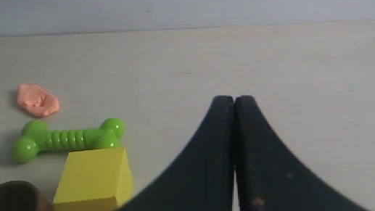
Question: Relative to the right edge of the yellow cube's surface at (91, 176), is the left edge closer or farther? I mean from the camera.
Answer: farther

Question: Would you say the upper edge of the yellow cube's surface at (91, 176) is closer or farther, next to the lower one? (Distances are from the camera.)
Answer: farther

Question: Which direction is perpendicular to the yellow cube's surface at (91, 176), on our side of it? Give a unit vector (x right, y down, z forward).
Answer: [-0.08, -0.72, -0.69]

